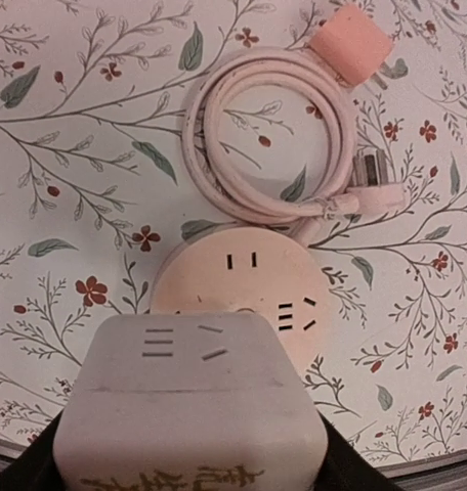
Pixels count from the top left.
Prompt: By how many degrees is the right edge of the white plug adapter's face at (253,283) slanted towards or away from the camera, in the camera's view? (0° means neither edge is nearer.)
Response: 14 degrees away from the camera.

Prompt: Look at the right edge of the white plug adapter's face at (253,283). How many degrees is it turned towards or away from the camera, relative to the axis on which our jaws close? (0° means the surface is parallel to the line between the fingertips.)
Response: 3 degrees away from the camera.

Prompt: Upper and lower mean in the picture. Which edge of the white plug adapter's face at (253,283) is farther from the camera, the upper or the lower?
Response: The lower edge.

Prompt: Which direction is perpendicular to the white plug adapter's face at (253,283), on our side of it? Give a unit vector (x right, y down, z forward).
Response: [0.18, 0.11, -0.98]

